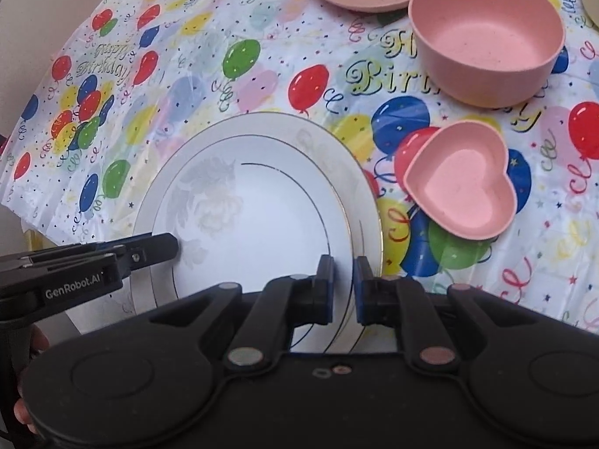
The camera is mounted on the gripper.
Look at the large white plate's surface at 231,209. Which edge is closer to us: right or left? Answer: right
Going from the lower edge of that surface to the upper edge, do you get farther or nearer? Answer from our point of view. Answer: farther
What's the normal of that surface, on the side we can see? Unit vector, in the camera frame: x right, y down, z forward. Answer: (-0.41, -0.10, -0.91)
